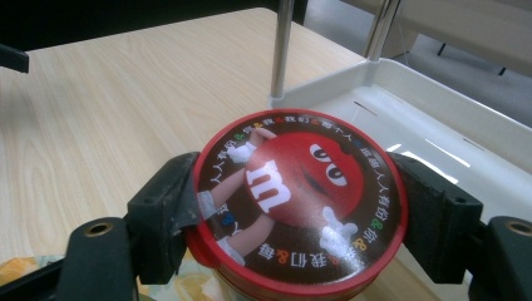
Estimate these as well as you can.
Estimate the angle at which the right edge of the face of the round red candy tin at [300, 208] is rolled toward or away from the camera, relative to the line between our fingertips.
Away by 3°.

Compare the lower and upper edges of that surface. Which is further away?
Upper.

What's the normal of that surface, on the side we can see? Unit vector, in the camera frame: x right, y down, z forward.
[0.06, -0.60, -0.80]

